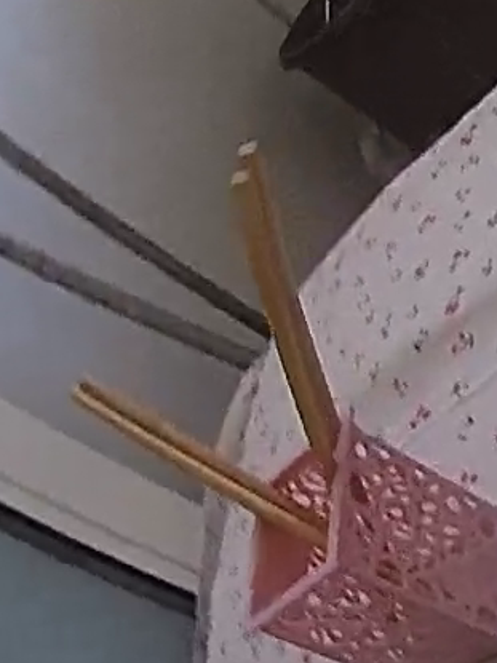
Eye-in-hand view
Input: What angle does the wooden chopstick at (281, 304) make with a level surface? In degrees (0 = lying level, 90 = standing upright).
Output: 52°
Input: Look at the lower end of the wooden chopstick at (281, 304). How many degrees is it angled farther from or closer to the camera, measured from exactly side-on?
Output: 20° farther
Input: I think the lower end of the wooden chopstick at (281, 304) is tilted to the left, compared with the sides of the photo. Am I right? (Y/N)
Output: N
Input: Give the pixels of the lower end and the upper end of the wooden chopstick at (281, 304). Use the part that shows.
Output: (336, 458) and (238, 145)
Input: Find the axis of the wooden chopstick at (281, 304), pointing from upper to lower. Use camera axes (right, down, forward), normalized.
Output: x=0.35, y=0.88, z=0.34
